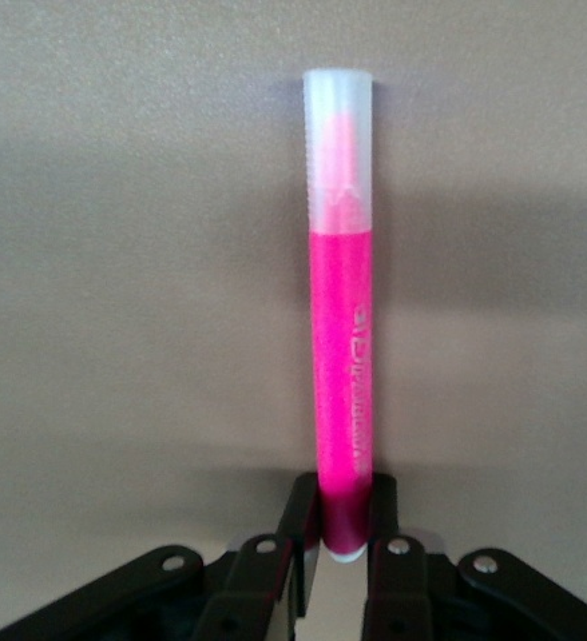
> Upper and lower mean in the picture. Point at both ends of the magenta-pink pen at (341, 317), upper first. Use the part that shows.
(337, 69) and (345, 561)
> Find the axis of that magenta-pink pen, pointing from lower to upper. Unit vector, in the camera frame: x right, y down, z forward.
[-0.04, -0.96, -0.28]
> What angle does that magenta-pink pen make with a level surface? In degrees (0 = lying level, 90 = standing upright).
1°
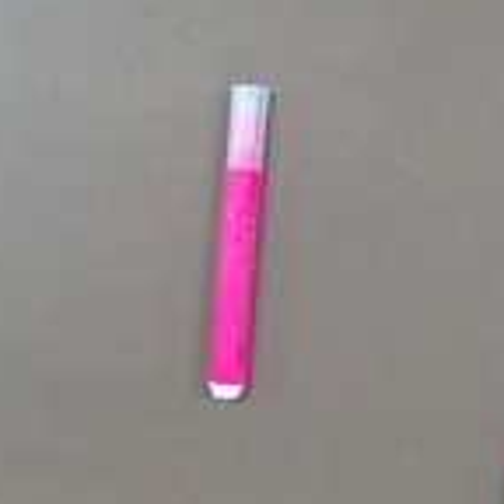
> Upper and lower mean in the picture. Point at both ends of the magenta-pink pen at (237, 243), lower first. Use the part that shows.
(224, 398) and (251, 87)
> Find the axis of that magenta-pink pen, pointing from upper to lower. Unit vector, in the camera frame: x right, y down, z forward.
[-0.09, 1.00, -0.03]
